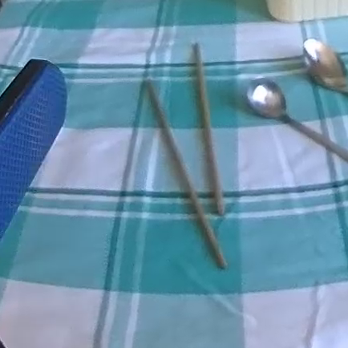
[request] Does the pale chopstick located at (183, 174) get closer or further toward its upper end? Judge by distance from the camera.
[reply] Further.
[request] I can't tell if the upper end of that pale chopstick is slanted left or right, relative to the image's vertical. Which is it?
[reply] Left.
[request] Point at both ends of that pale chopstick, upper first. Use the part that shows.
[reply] (147, 78) and (224, 268)
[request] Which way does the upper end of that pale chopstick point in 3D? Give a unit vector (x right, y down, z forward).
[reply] (-0.25, -0.73, 0.64)
